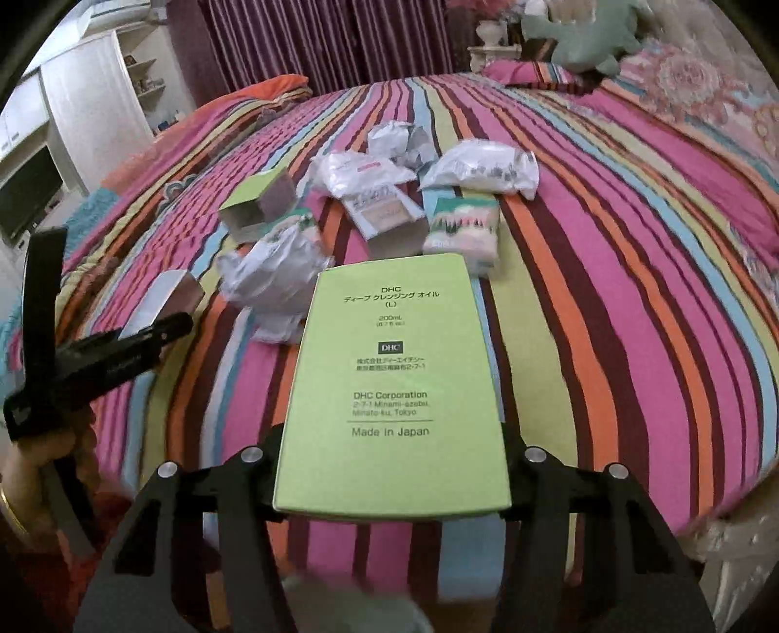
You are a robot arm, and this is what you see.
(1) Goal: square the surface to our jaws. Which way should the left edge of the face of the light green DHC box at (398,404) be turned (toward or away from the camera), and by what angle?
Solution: Turn it toward the camera by 7 deg
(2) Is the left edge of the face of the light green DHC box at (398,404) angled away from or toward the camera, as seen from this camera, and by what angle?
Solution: Away by 6 deg
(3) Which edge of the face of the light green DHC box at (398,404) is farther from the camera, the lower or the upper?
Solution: Upper
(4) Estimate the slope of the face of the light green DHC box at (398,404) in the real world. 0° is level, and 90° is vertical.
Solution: 6 deg
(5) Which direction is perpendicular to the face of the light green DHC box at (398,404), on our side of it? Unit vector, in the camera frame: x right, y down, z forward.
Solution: [-0.12, -0.68, -0.73]
